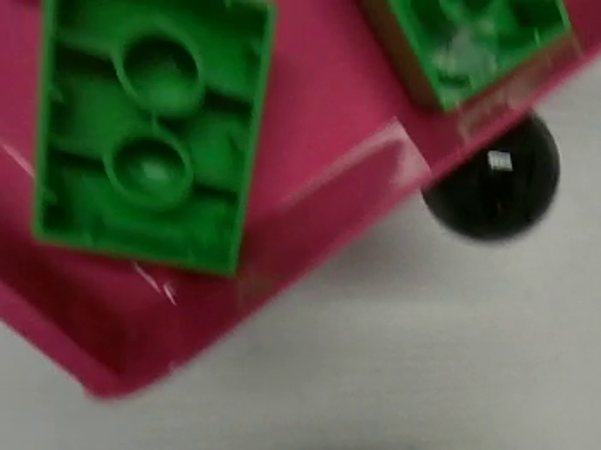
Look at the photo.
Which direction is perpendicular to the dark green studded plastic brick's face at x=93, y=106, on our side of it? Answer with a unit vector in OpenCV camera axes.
[0.08, 0.06, -0.99]
